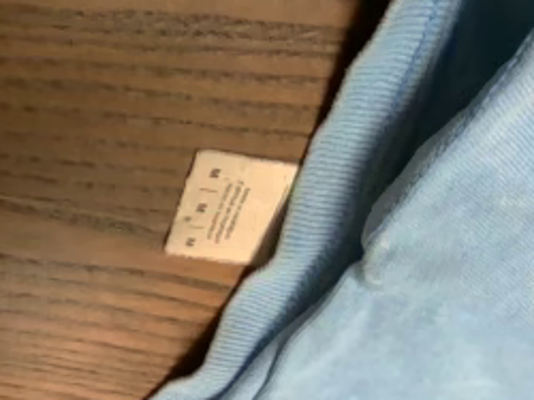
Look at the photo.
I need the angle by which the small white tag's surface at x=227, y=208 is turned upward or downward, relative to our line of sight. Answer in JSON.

{"direction": "down", "degrees": 30}

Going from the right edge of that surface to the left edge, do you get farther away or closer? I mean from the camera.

closer

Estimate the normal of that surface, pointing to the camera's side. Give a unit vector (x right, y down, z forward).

(0.35, 0.47, -0.81)

